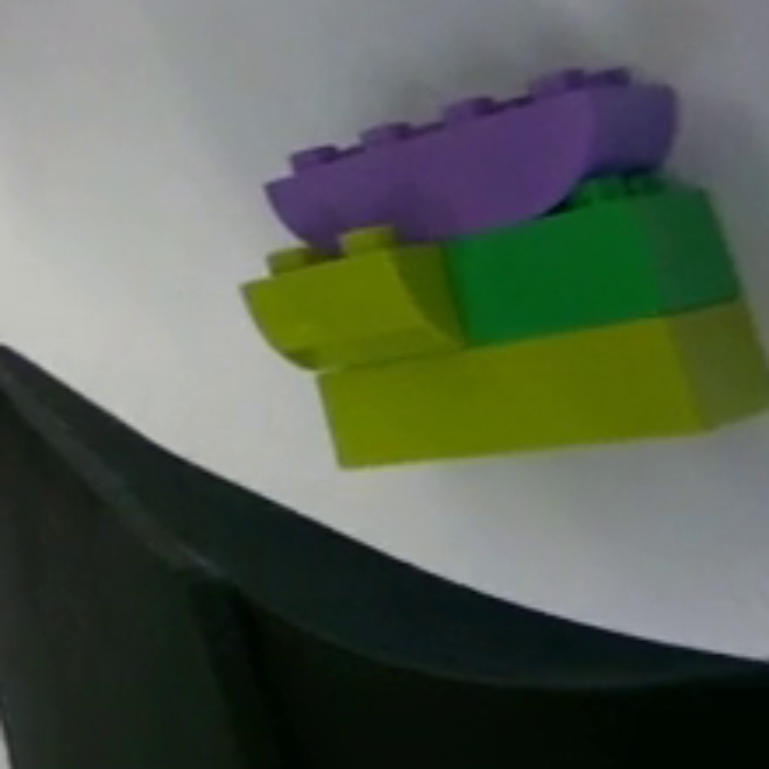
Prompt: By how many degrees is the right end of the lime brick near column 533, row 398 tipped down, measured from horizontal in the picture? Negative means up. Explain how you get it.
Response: Ends: right column 767, row 363; left column 329, row 429
Result: -9

